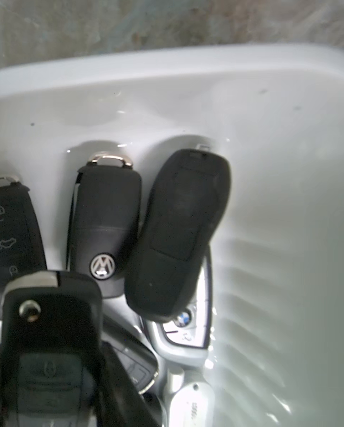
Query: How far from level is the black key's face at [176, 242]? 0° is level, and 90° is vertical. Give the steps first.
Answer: Normal (right, down, forward): [0.28, -0.02, -0.96]
Up: [0.48, 0.19, -0.86]
Result: 18 degrees
